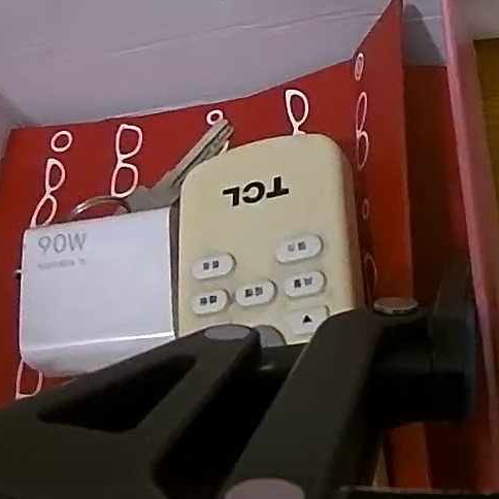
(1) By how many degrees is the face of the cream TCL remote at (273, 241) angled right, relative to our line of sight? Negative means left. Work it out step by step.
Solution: Normal (right, down, forward): [-0.46, -0.36, -0.81]
Result: -28
